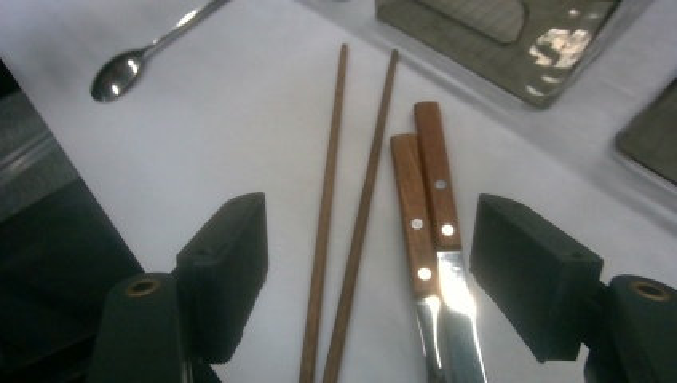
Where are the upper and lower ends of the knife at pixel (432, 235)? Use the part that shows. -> (411, 104) and (456, 382)
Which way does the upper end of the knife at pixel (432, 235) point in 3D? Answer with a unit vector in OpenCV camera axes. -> [-0.04, -0.91, 0.42]
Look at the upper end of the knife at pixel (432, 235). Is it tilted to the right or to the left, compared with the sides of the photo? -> left
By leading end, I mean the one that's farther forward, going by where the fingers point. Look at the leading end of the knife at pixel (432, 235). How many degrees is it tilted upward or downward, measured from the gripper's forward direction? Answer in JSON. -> {"direction": "up", "degrees": 47}
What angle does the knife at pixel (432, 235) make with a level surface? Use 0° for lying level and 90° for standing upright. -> 2°
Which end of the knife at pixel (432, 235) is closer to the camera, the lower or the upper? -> the lower end
